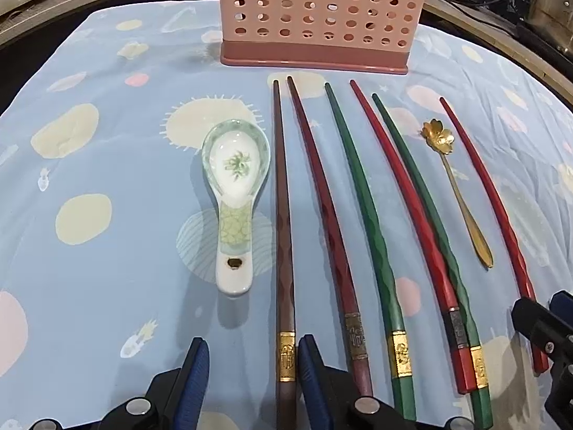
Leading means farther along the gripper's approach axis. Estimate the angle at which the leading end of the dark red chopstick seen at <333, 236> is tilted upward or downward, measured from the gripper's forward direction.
Up by 44 degrees

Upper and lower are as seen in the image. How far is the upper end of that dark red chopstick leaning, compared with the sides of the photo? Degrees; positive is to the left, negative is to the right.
13

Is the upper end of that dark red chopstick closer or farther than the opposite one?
Farther

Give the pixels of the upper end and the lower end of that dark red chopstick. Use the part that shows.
<289, 79> and <363, 396>

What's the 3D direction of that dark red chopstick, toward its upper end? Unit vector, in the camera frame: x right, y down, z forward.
x=-0.12, y=-0.78, z=0.61

